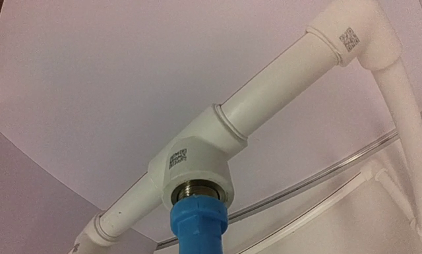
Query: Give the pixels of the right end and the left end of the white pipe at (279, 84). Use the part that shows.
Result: (326, 43) and (231, 124)
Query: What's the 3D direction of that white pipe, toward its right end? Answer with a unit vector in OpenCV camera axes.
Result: [0.71, -0.64, -0.28]
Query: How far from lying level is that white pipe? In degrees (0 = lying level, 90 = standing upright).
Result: 0 degrees
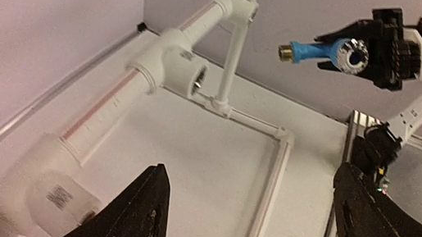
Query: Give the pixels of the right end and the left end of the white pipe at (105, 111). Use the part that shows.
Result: (142, 75) and (68, 148)
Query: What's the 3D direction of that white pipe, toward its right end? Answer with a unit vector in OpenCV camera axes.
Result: [0.47, -0.68, 0.56]
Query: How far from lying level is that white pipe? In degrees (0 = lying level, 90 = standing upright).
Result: 3 degrees
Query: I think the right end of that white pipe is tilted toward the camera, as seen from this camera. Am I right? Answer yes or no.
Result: No
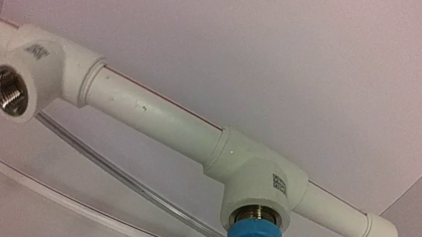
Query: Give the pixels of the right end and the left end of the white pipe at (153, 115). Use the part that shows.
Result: (213, 151) and (93, 80)
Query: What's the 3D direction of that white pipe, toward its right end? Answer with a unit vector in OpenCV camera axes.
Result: [0.84, 0.53, 0.11]
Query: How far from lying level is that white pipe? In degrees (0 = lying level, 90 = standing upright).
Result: 3 degrees
